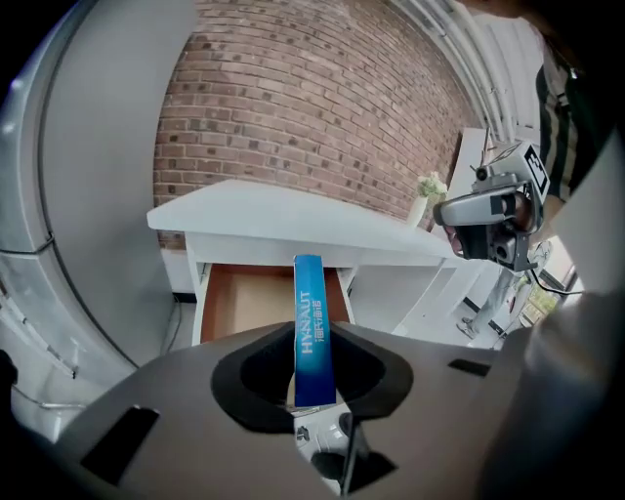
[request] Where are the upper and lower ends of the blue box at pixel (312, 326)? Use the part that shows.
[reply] (308, 255) and (318, 405)
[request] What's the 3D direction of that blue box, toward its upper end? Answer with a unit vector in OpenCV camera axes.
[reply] [-0.07, -0.86, 0.50]
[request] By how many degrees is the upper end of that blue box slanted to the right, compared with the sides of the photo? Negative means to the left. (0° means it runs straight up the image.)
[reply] -4
